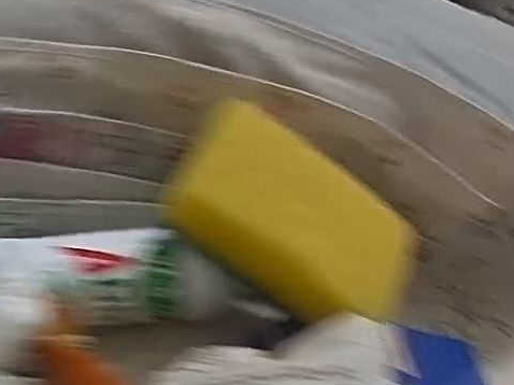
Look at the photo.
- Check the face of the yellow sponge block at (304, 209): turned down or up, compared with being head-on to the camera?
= Up.
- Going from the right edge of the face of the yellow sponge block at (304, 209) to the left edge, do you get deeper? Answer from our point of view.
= No.
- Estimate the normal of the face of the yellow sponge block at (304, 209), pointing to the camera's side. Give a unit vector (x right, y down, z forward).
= (0.45, -0.55, -0.70)
